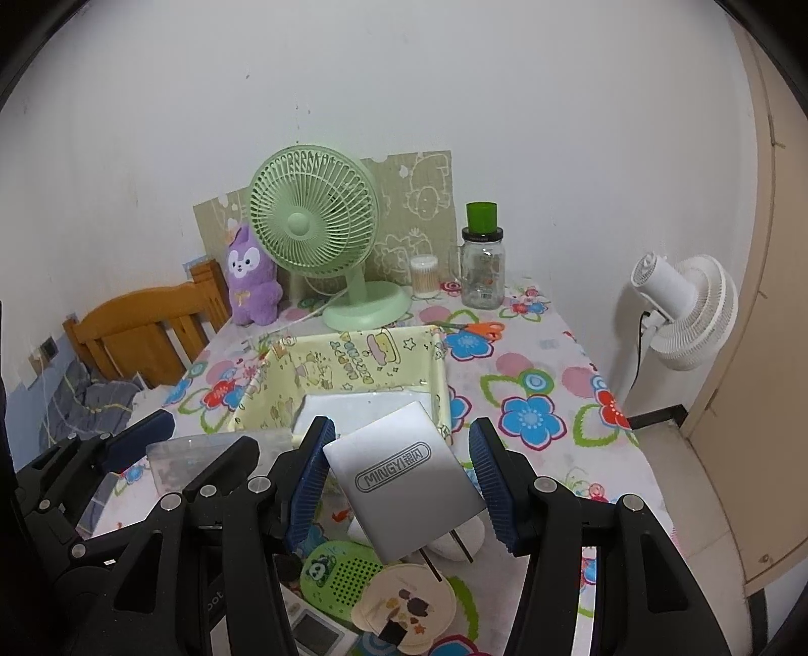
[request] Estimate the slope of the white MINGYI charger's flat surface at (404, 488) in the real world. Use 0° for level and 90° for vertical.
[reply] 23°
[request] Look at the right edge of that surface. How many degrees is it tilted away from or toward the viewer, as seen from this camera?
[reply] 0°
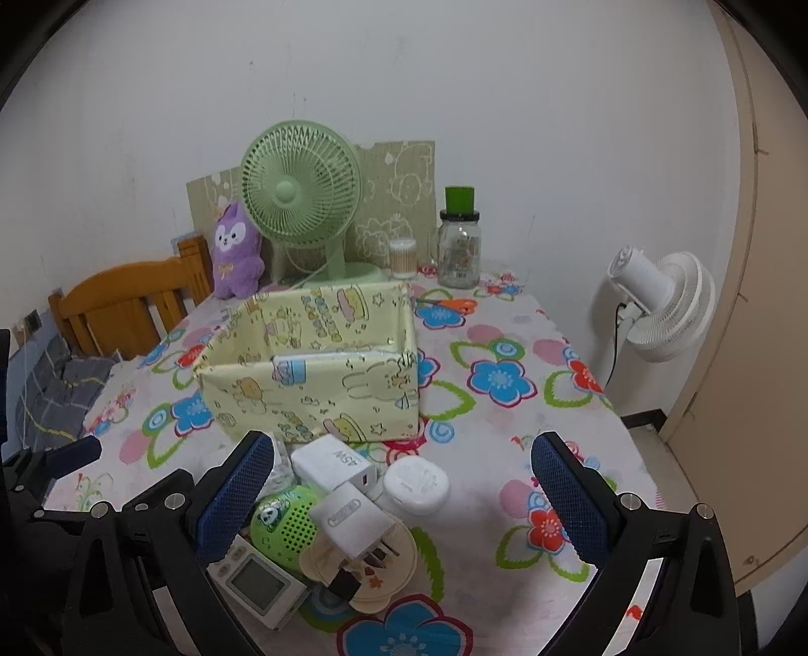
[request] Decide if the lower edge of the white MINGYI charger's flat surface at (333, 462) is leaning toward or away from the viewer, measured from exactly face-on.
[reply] toward the viewer
